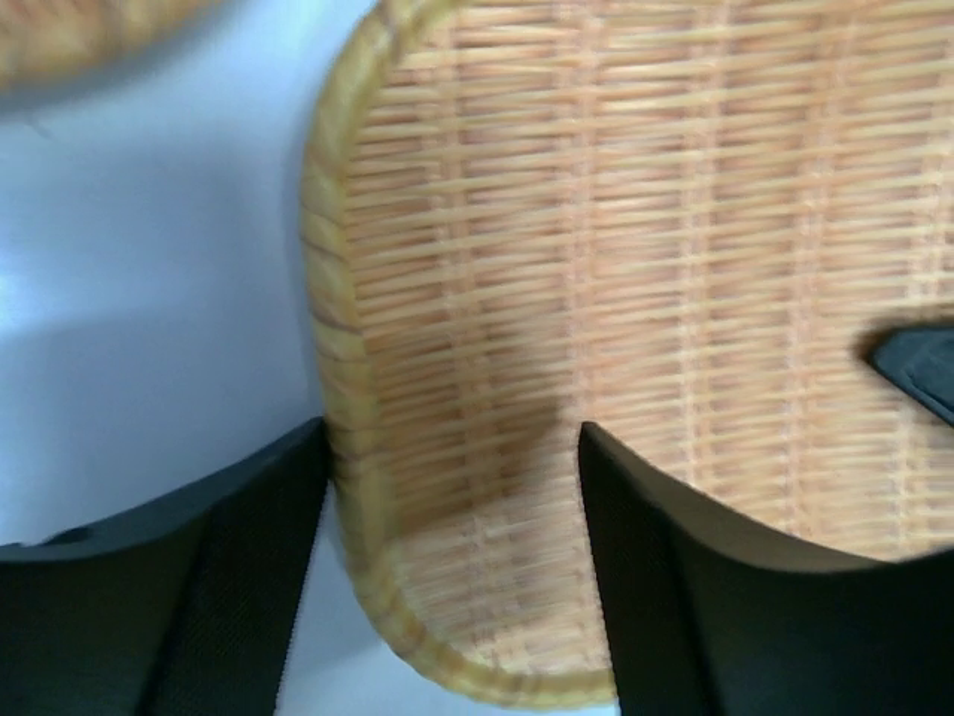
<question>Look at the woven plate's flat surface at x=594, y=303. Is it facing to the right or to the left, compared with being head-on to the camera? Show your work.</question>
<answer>Normal (right, down, forward): x=0.22, y=0.27, z=-0.94
Result: right</answer>
